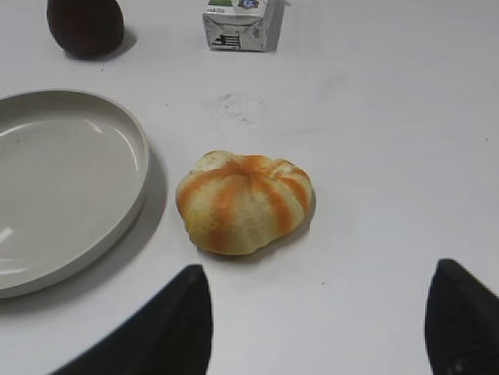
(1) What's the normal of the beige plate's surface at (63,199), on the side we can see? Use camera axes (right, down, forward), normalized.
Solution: (-0.16, -0.59, -0.79)
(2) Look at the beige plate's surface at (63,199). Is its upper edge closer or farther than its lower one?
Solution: farther
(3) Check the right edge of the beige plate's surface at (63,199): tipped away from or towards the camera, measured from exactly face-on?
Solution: towards the camera
